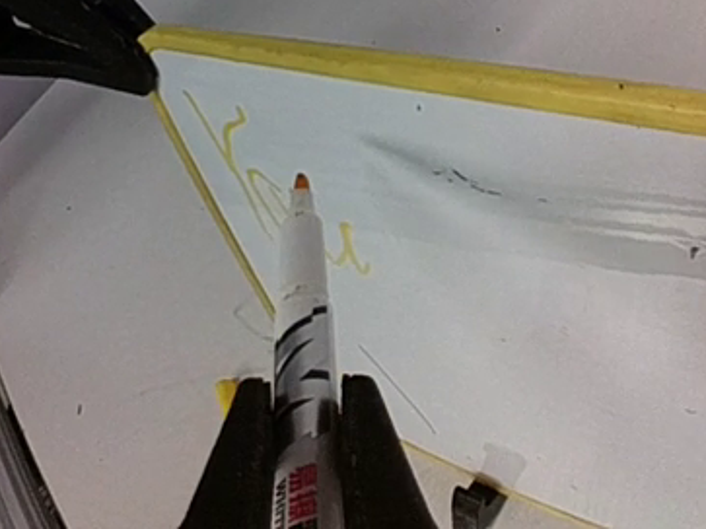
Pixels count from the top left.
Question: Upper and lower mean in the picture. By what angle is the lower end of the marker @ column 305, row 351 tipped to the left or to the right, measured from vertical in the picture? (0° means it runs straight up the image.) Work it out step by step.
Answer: Ends: lower column 309, row 528; upper column 302, row 174
Result: 1° to the right

